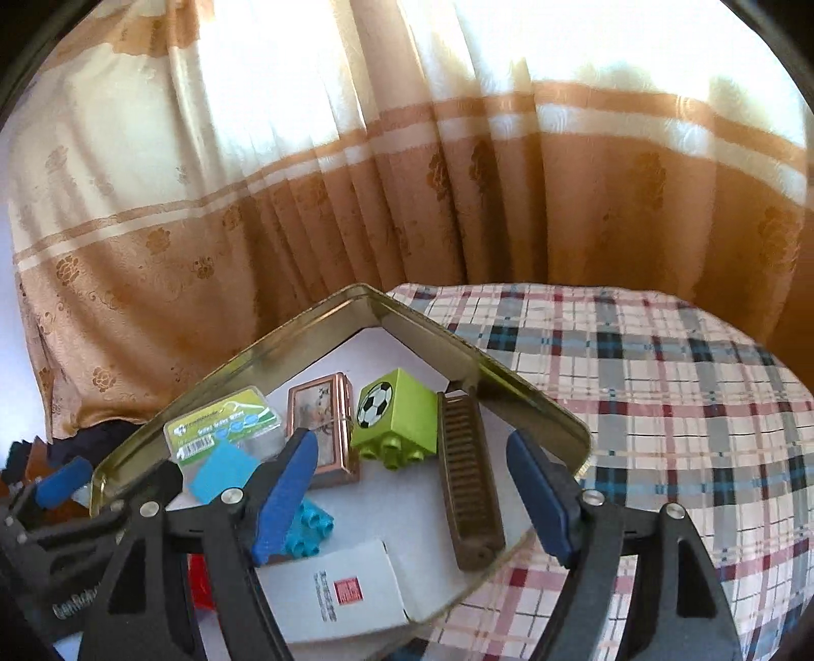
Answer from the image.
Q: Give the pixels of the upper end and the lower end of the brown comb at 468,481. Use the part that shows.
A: 455,390 and 479,571
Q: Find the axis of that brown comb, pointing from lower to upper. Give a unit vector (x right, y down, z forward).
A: x=-0.02, y=-0.62, z=0.79
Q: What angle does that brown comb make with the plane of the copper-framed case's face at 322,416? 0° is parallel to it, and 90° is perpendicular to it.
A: 5 degrees.
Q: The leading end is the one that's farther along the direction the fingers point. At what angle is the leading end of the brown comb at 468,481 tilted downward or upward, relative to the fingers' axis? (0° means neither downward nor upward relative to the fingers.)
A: Upward by 27 degrees.
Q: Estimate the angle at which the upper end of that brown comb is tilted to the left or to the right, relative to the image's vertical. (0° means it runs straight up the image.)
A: To the left by 8 degrees.
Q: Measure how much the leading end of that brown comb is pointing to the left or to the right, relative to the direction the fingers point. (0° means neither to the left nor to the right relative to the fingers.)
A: To the left by 2 degrees.
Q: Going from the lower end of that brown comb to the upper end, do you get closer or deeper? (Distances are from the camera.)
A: Deeper.
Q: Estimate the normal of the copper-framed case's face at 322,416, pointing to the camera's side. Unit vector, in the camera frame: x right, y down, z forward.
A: x=-0.26, y=-0.71, z=-0.66
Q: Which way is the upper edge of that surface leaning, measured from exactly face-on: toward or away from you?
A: Away from me.
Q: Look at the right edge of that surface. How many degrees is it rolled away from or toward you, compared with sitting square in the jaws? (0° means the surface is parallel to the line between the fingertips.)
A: Toward me by 15 degrees.
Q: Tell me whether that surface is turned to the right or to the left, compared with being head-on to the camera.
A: To the left.
